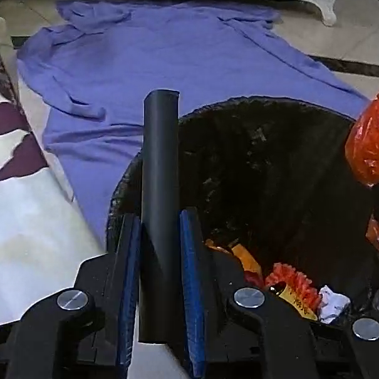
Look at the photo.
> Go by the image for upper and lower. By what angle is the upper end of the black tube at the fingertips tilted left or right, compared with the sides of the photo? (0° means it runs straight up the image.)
1° left
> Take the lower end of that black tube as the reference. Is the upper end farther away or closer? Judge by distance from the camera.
Farther away
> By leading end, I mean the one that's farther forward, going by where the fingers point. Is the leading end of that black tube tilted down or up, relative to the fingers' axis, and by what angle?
40° up
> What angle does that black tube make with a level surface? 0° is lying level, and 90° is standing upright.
11°
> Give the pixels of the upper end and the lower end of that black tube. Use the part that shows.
(159, 90) and (162, 345)
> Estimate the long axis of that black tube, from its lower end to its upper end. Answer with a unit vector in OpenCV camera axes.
[-0.05, -0.90, 0.43]
